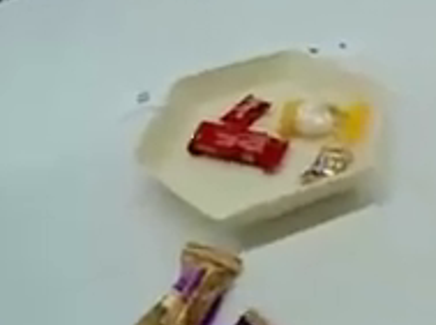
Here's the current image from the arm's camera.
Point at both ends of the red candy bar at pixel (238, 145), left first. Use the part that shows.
(191, 134) and (286, 155)
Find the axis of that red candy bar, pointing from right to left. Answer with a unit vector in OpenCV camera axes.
(-0.86, -0.18, 0.48)
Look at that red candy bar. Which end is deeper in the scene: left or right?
Left.
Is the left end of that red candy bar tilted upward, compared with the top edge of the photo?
Yes.
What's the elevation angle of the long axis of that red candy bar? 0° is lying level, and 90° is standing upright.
2 deg.
